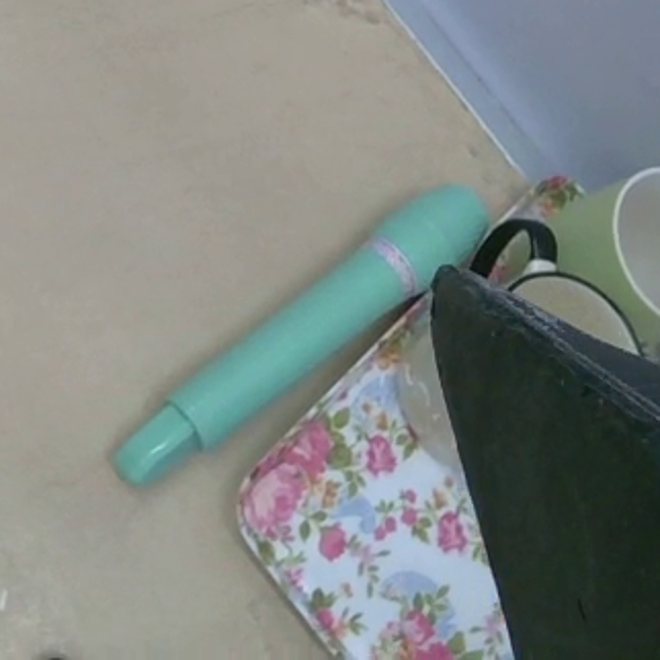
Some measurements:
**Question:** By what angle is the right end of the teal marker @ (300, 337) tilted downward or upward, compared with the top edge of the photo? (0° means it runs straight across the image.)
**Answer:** Up by 38 degrees

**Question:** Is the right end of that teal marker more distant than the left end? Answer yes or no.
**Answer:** Yes

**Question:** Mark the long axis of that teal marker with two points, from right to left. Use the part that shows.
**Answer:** (478, 197) and (122, 476)

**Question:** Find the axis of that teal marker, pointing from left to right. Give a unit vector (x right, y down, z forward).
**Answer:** x=0.72, y=-0.57, z=0.40

